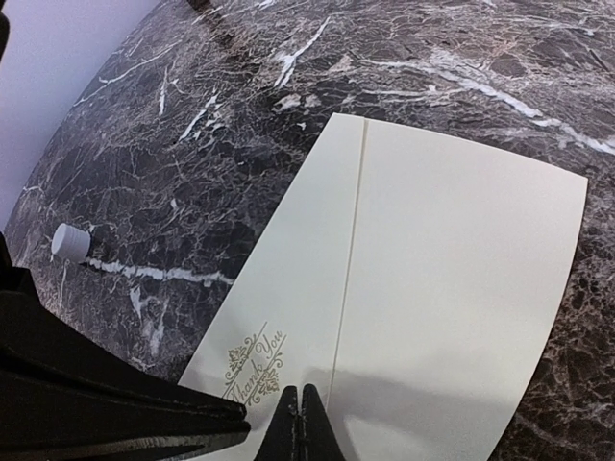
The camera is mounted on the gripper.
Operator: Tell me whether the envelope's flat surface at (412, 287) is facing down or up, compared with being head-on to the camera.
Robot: up
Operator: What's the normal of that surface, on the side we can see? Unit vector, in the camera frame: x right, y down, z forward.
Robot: [-0.41, -0.41, -0.82]
